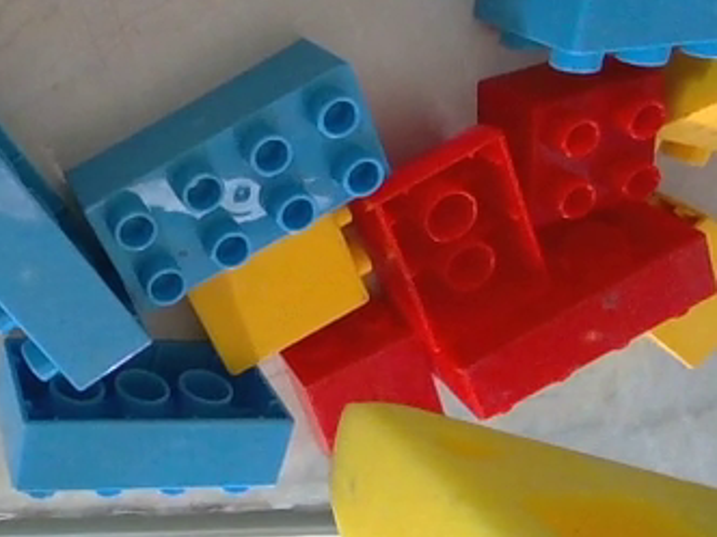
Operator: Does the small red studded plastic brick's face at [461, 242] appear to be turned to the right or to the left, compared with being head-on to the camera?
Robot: right
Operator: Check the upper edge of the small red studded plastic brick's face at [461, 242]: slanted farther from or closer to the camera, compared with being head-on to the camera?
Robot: closer
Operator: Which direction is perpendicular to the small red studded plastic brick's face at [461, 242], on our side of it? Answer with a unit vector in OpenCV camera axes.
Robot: (0.44, 0.46, -0.77)
